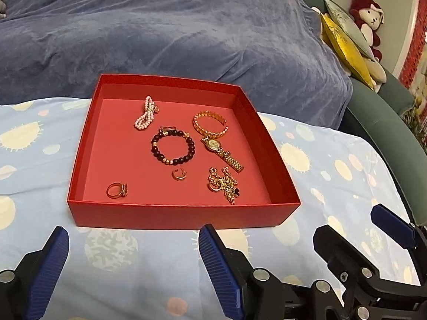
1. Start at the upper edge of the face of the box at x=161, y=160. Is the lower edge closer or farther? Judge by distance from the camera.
closer
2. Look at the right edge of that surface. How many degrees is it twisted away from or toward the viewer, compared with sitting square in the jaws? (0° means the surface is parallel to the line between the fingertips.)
away from the viewer by 2°
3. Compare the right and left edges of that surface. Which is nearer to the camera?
the left edge
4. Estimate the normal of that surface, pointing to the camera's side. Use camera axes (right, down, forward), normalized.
x=0.29, y=-0.67, z=-0.68
